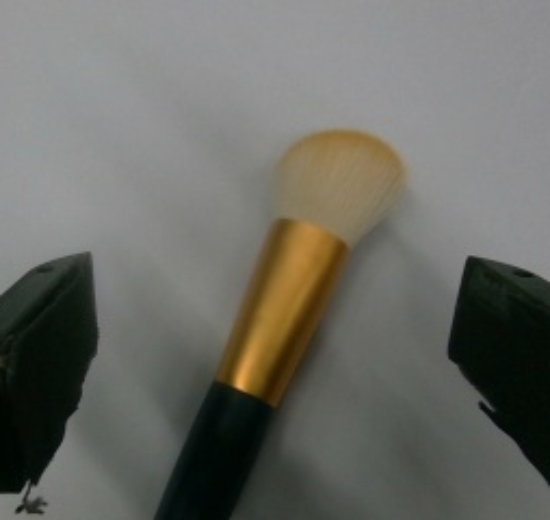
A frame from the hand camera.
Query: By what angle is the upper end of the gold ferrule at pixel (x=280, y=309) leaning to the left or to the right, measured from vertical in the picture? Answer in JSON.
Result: {"direction": "right", "degrees": 21}
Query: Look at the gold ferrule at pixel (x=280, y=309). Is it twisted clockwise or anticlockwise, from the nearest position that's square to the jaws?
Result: Clockwise.
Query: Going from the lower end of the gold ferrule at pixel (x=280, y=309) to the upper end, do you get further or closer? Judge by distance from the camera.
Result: Further.
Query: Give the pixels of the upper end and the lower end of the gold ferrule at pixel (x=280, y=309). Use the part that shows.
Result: (x=314, y=225) and (x=247, y=395)
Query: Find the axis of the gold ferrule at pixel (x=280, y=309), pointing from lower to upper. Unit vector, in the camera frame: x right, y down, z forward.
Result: (0.36, -0.89, 0.26)
